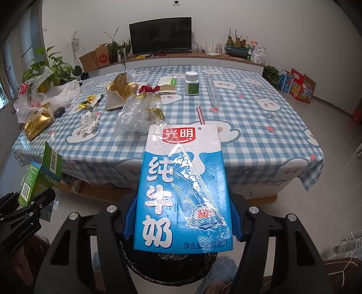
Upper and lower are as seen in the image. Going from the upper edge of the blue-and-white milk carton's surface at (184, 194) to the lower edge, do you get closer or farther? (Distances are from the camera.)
Closer.
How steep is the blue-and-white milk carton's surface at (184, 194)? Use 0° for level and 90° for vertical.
2 deg.
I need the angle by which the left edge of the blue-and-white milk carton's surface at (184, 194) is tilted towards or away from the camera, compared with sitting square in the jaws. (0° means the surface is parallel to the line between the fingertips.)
Away from the camera by 1 deg.
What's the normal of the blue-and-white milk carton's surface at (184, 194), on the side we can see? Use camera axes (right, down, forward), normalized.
[-0.03, -0.63, -0.78]
